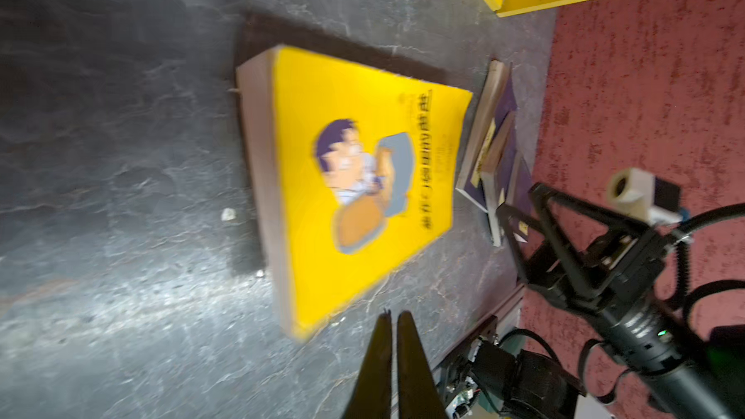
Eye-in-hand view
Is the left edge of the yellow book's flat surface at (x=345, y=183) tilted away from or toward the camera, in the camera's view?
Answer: Toward
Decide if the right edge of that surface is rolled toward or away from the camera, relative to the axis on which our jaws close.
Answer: Away
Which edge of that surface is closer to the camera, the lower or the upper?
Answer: Upper
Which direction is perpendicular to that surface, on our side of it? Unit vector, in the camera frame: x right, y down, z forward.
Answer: x=0.74, y=0.19, z=-0.64
